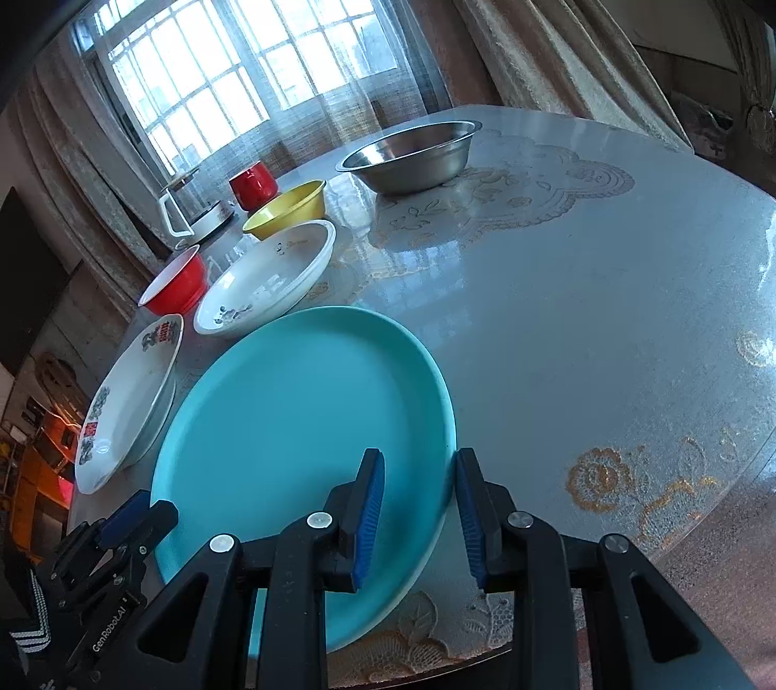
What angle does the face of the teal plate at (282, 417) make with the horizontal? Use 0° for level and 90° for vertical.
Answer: 3°
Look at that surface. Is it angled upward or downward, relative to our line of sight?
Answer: Upward
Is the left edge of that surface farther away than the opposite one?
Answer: Yes
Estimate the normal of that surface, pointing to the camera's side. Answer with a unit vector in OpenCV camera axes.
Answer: [-0.35, -0.60, -0.72]
